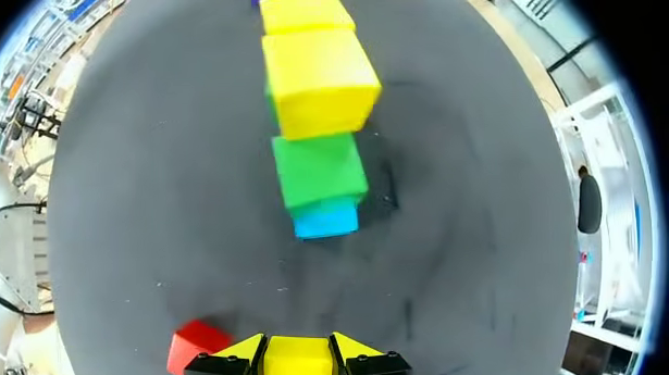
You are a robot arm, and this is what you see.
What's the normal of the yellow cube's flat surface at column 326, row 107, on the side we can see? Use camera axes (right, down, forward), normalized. [0.20, 0.95, -0.26]
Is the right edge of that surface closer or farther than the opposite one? farther
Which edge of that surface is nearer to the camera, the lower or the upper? upper
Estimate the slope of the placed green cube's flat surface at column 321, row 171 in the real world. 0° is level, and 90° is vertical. 1 deg
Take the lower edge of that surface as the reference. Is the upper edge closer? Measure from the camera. no
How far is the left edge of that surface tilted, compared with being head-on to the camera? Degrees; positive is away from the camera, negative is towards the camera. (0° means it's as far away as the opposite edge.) -2
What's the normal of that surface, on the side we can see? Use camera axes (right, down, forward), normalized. [0.10, -0.24, -0.97]
